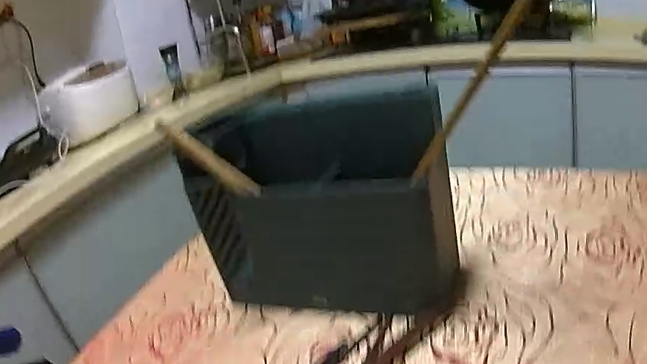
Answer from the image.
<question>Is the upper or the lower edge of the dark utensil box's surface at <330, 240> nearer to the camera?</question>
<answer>The upper edge.</answer>
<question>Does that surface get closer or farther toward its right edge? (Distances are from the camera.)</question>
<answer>Closer.</answer>
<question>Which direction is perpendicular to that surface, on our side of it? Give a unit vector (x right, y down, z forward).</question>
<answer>(-0.42, 0.43, -0.80)</answer>
